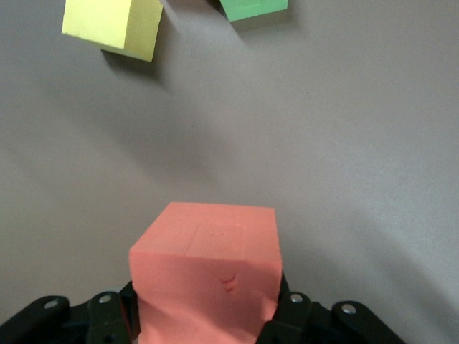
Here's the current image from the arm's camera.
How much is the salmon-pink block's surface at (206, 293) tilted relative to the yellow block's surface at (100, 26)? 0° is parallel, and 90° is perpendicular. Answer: 7°
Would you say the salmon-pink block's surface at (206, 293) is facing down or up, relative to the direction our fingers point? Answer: Down
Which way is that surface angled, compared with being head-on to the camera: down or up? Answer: Down
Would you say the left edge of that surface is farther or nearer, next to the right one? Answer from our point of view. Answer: Farther
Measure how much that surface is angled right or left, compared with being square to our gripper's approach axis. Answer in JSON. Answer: {"direction": "left", "degrees": 5}
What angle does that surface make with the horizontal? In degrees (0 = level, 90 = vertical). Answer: 6°
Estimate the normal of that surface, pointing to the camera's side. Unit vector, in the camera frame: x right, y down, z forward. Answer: [-0.10, 0.27, -0.96]
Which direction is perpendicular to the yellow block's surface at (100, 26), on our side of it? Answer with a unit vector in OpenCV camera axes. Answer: [-0.16, 0.18, -0.97]
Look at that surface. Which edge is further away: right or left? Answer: The left edge
